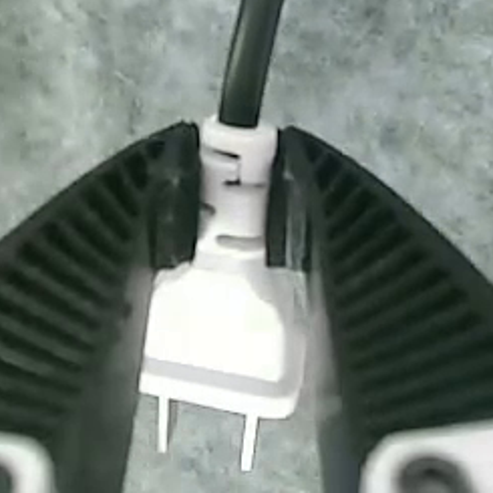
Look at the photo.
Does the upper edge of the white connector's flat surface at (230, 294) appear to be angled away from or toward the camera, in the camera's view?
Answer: toward the camera
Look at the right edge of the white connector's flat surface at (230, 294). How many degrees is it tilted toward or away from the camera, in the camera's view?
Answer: 10° toward the camera
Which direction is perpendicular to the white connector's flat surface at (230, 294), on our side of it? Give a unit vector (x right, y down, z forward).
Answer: x=-0.14, y=0.45, z=-0.88
